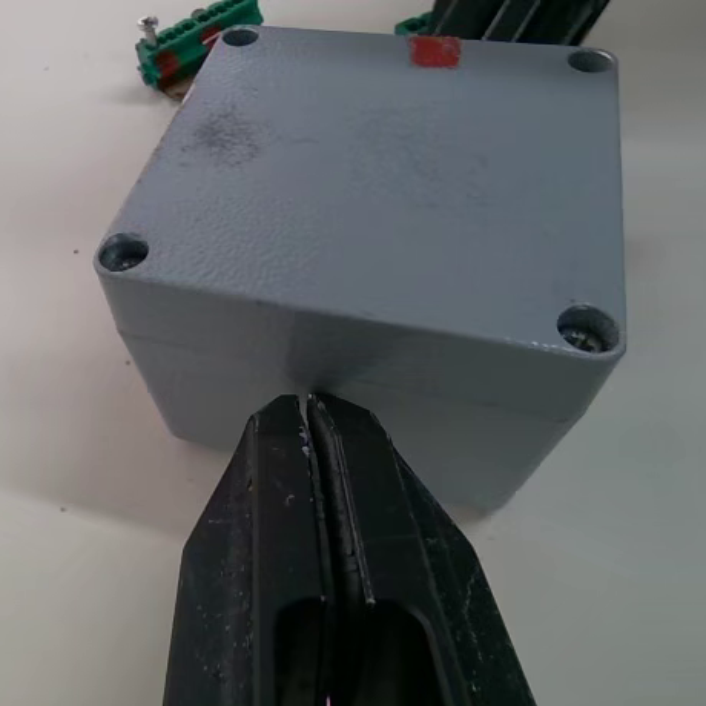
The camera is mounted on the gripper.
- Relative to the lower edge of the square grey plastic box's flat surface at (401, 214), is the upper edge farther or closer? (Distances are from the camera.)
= farther
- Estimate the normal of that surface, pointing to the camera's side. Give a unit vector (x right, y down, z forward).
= x=0.06, y=-0.57, z=-0.82
